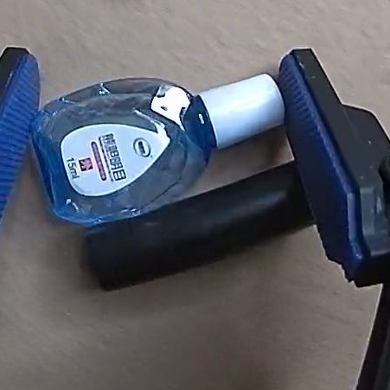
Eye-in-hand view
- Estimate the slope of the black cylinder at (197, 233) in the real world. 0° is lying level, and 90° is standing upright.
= 0°.
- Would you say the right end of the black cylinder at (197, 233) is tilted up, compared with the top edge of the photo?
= Yes.
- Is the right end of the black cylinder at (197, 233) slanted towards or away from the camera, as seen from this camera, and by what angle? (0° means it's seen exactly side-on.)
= 0°.
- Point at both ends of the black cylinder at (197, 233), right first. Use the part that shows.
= (306, 188) and (86, 269)
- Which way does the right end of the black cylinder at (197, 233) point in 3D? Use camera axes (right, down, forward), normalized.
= [0.93, -0.36, 0.03]
